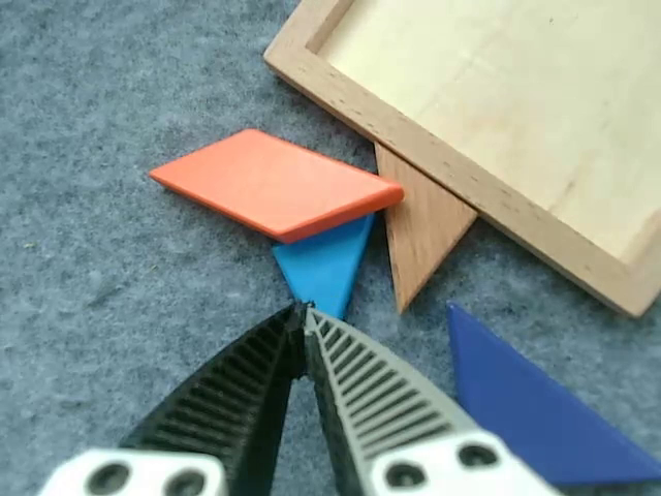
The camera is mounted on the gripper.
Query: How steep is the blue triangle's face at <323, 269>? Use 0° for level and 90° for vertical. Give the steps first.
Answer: Normal (right, down, forward): (-0.19, -0.10, -0.98)
Up: (-0.16, -0.05, -0.99)
Result: 3°
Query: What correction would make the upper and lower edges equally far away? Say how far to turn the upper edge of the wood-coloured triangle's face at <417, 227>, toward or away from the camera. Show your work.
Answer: Normal (right, down, forward): (-0.16, -0.08, -0.98)
Result: Turn it 7° toward the camera
